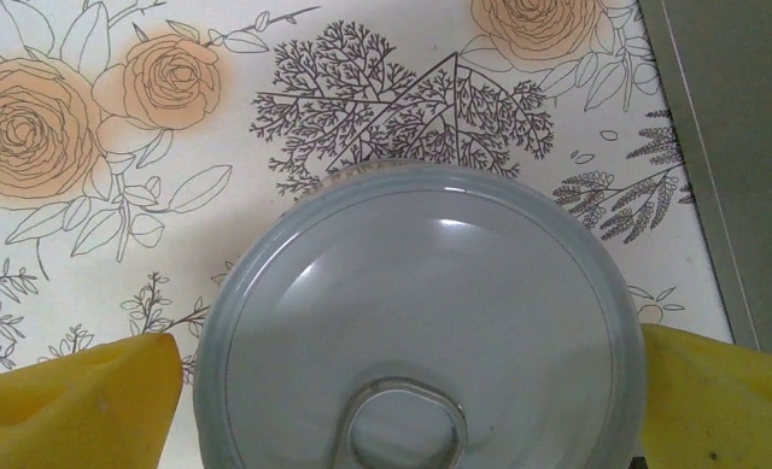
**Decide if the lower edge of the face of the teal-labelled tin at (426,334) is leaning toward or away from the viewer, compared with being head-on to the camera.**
away

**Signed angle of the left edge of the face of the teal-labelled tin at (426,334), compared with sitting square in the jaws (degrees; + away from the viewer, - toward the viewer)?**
-1

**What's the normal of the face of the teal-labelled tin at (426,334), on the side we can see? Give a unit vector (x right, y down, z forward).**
x=0.01, y=0.16, z=-0.99

